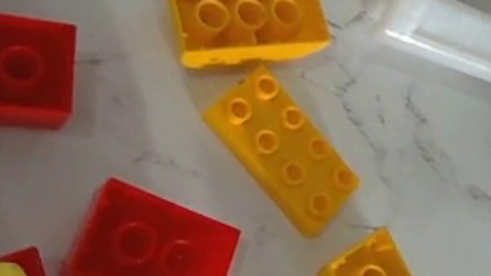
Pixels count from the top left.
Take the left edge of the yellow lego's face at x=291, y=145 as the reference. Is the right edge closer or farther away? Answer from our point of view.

Farther away

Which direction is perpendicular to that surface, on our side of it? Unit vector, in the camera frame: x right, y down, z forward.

(0.37, -0.24, -0.90)

